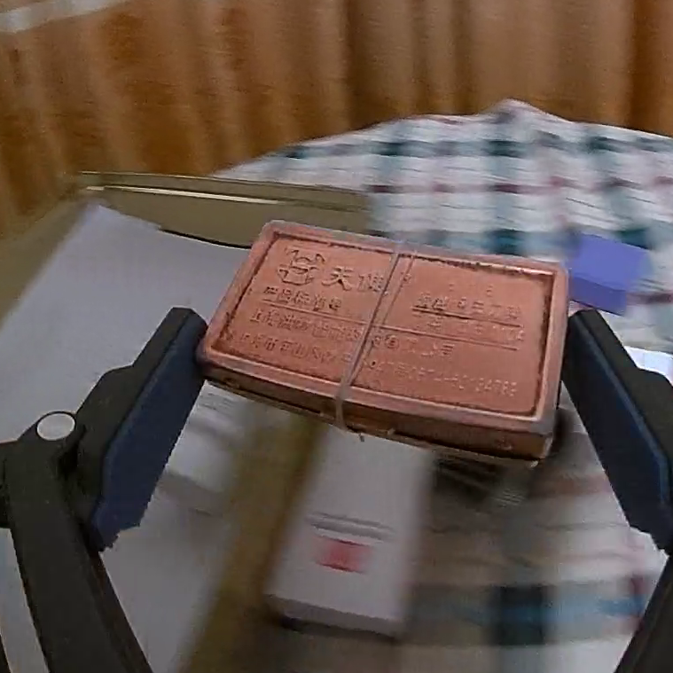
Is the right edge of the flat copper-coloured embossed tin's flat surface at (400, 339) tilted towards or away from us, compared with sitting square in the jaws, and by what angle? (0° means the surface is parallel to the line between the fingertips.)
6 degrees towards
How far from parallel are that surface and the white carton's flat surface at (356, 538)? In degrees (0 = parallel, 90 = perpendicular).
12 degrees
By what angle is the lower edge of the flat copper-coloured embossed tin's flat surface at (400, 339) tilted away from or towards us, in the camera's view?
31 degrees towards
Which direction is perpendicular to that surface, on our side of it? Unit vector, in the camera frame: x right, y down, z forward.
[-0.16, -0.52, -0.84]
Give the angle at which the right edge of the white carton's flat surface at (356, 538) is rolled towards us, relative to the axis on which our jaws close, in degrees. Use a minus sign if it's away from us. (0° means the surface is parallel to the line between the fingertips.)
5
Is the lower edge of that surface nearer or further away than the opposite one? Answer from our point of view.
nearer
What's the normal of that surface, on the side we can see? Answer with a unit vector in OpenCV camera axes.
[-0.14, -0.68, -0.72]
